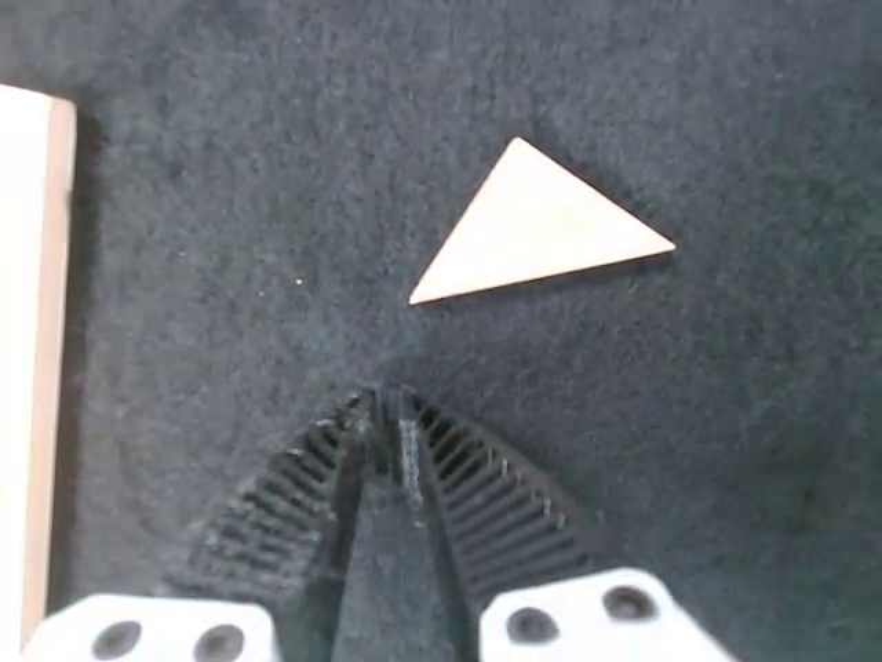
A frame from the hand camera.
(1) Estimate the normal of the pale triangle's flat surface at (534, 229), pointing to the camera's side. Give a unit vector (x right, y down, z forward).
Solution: x=-0.01, y=0.20, z=-0.98
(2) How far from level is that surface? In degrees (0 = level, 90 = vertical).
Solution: 1°
